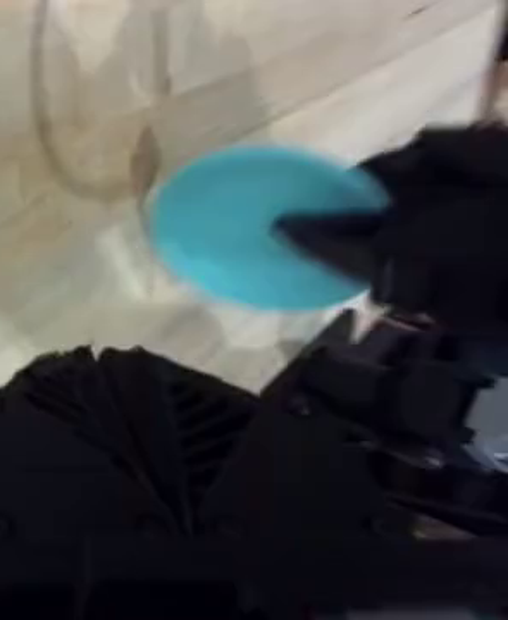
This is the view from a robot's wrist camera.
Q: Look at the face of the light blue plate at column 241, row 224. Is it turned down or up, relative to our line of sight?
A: Down.
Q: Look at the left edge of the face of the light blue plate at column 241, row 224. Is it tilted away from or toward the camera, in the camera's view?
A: Away.
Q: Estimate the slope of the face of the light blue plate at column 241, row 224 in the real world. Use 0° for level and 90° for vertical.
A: 79 degrees.
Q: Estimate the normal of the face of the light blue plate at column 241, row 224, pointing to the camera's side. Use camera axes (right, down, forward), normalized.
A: [-0.27, 0.69, -0.67]
